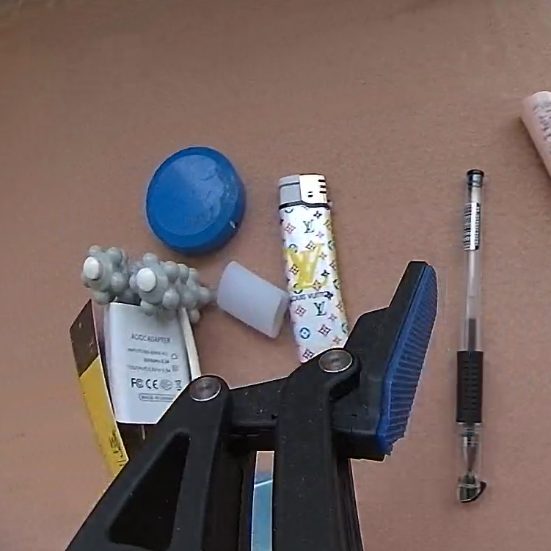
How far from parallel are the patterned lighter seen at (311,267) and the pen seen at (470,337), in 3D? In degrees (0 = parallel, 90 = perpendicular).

15 degrees

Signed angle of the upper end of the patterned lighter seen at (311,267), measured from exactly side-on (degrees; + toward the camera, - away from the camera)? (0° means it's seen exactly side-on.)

-16

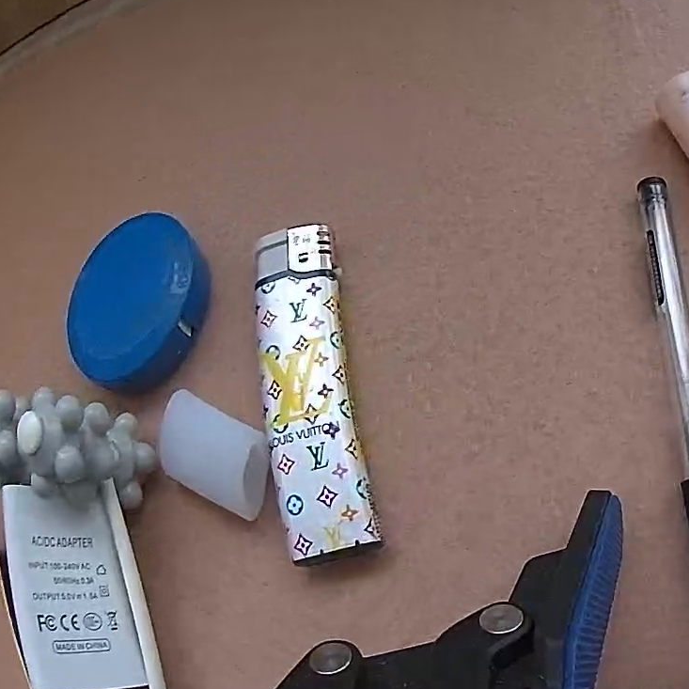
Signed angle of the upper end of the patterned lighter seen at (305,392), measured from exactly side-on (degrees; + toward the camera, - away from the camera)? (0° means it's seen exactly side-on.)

-22

